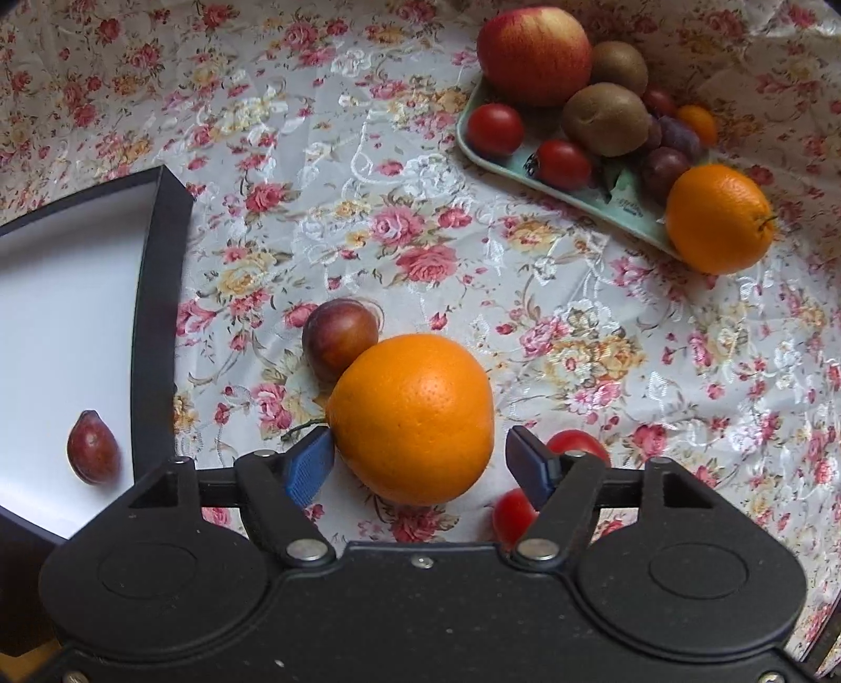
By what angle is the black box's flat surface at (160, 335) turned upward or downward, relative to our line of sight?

3° up

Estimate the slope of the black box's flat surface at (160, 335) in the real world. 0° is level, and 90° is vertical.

87°

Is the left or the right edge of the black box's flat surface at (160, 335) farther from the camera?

Right

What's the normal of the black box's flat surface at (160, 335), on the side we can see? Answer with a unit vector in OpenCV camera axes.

[1.00, -0.02, 0.08]

